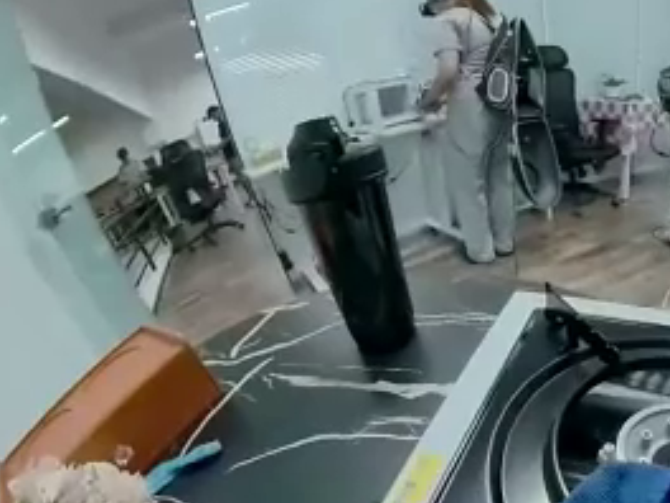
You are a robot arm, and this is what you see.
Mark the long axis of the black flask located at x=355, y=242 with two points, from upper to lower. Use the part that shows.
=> x=319, y=117 and x=392, y=356
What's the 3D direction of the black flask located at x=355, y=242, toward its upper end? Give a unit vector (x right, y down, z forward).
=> x=-0.30, y=-0.87, z=-0.39
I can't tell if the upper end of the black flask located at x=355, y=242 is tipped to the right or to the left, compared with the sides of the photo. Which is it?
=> left
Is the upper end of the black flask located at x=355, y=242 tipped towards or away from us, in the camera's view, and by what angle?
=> towards by 25°
